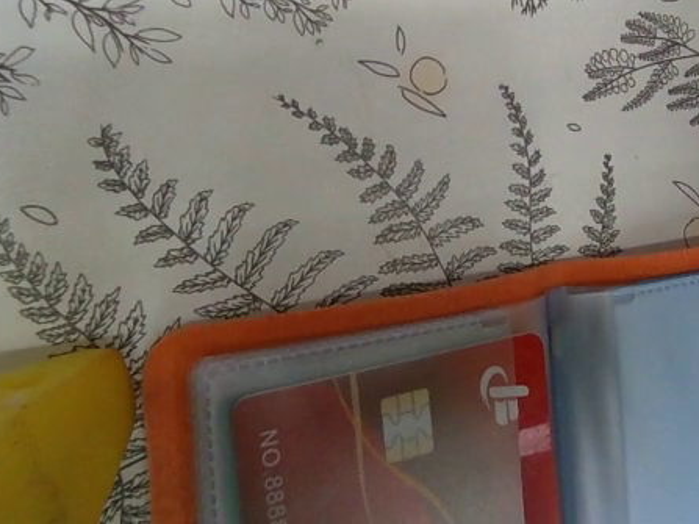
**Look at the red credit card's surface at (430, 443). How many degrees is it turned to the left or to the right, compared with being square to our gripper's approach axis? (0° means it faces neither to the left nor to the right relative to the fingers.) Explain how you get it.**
Normal (right, down, forward): (0.35, 0.20, -0.92)
Fingers: (0.10, -0.59, 0.80)
Result: right by 29°

